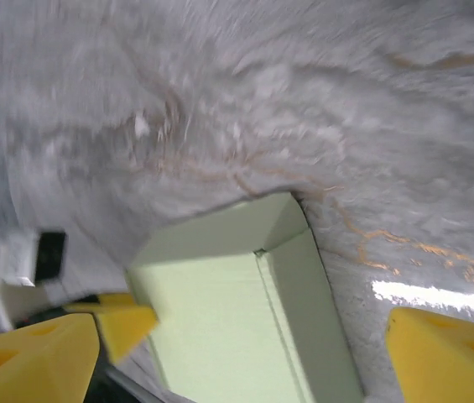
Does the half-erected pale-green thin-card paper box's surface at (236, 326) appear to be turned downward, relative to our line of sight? yes
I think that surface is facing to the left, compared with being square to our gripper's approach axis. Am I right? yes
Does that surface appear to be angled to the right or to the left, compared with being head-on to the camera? left
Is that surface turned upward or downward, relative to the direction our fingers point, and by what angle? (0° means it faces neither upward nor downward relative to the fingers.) up by 6 degrees
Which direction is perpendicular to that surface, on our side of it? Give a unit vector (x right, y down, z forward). [-0.68, 0.25, -0.69]
